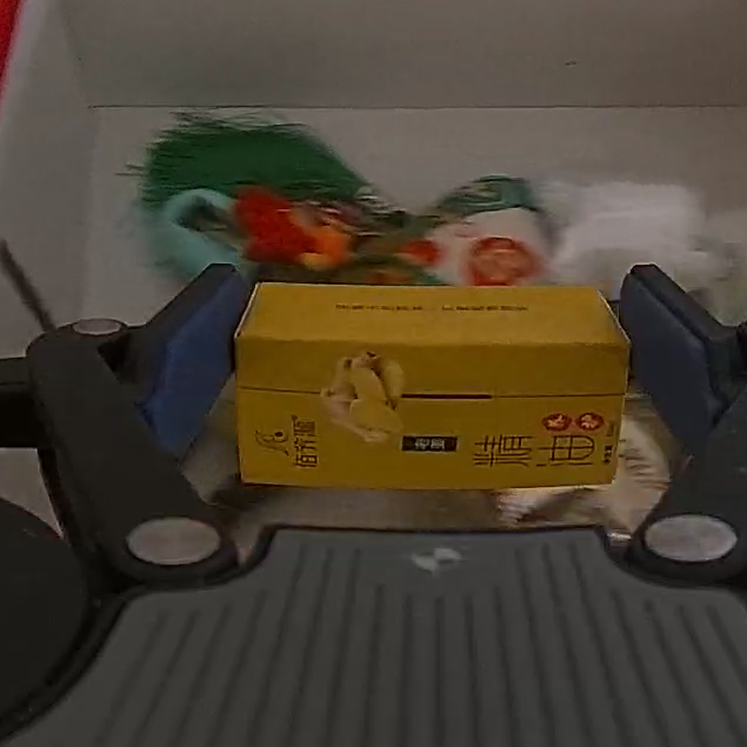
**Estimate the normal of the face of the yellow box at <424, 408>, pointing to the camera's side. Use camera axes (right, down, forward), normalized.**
[0.01, 0.43, -0.90]

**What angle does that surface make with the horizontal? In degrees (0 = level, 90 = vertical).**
45 deg

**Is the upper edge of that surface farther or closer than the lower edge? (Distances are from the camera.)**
closer

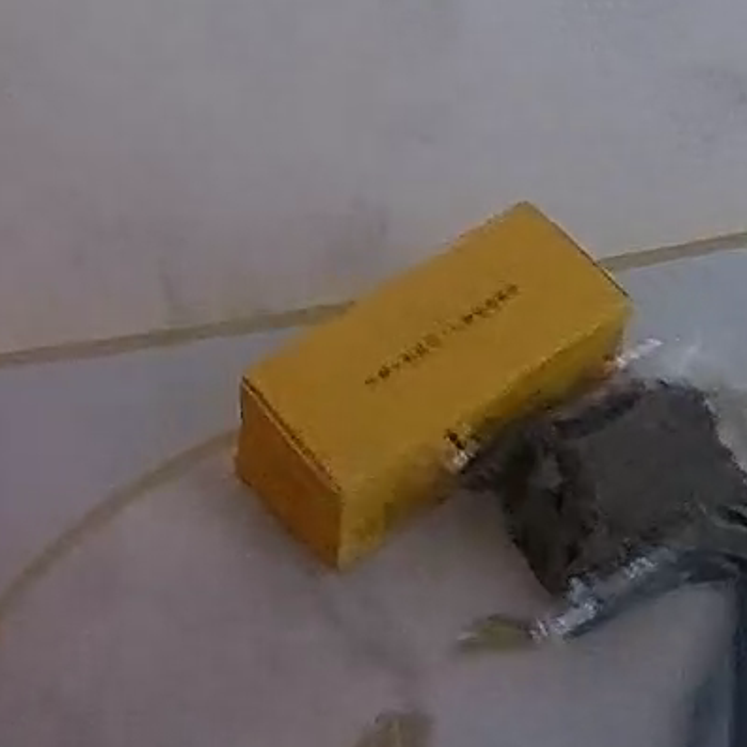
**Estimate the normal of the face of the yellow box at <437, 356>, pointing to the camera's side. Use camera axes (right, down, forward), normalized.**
[0.06, -0.50, -0.86]

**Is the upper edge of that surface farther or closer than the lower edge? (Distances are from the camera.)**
farther

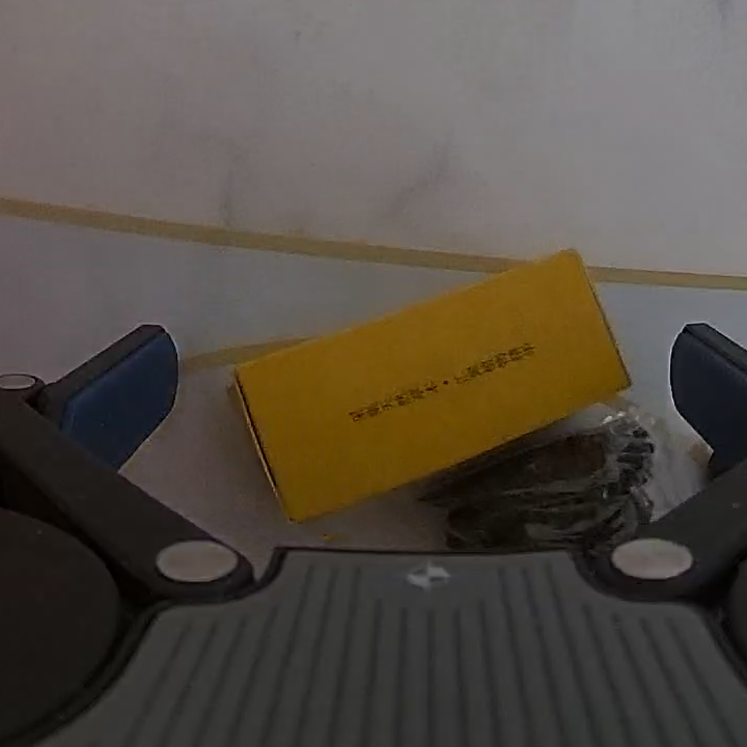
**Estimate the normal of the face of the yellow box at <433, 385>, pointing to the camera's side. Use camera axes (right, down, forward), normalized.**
[0.07, -0.02, -1.00]

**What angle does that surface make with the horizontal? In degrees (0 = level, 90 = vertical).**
4 deg

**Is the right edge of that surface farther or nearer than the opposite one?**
farther

